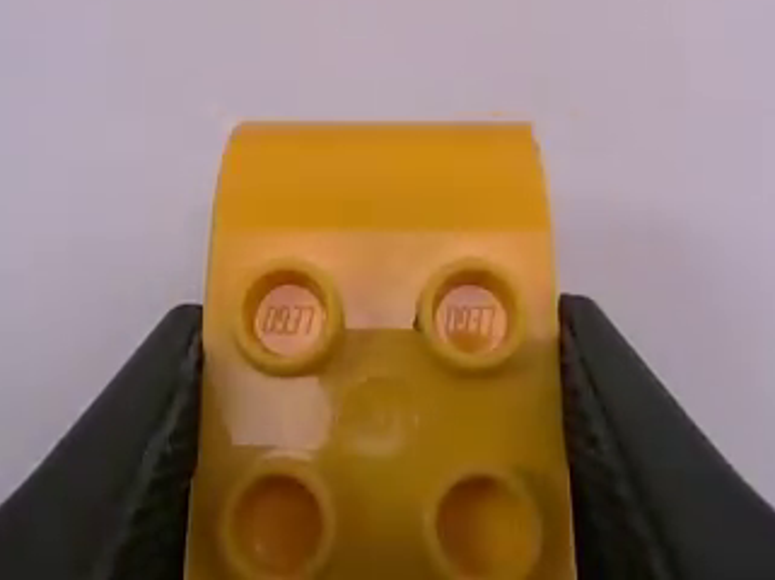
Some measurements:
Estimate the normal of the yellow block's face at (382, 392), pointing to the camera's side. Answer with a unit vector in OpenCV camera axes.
[0.02, -0.10, -0.99]

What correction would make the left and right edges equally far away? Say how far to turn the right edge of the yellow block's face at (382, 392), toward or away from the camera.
Turn it toward the camera by 1°

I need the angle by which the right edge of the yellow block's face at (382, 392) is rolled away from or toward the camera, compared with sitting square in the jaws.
Away from the camera by 1°

